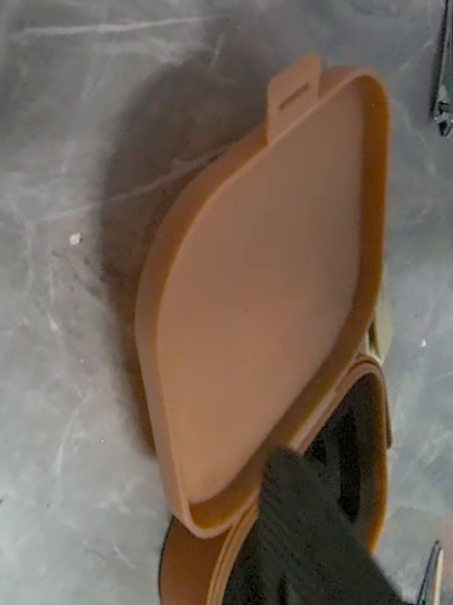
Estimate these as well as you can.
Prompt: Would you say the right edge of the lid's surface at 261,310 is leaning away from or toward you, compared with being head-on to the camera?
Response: away from me

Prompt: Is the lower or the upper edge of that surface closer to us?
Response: the upper edge

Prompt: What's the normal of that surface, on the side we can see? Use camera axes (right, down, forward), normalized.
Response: [0.79, 0.35, -0.50]

